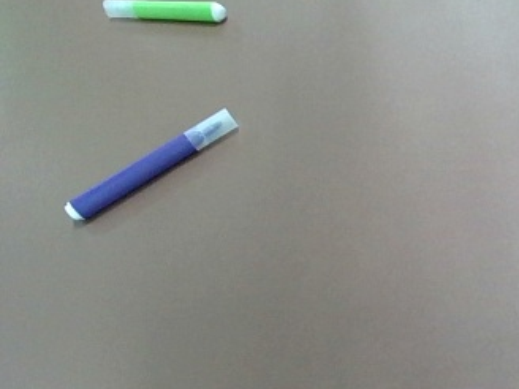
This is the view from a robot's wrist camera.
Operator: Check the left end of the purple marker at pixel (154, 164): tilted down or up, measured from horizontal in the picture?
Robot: Down
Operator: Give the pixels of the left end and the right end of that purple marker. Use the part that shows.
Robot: (70, 215) and (232, 116)
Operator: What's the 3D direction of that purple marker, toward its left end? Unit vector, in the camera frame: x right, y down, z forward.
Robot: x=-0.82, y=0.57, z=0.02
